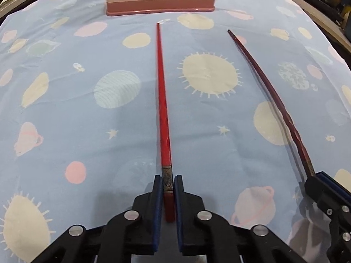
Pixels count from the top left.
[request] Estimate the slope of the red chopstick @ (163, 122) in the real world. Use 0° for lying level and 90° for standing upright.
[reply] 3 degrees.
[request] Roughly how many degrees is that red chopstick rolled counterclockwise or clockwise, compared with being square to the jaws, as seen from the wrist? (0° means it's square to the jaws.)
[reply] 5 degrees counterclockwise.
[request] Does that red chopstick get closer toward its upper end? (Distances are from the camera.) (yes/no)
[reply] No.
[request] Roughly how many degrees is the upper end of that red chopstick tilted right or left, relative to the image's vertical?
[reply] 4 degrees left.
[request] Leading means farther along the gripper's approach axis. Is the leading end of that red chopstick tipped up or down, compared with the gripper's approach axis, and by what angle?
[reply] 47 degrees up.
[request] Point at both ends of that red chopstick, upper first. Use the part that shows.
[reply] (157, 23) and (170, 222)
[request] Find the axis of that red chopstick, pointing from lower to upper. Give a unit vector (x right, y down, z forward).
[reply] [-0.09, -0.88, 0.47]
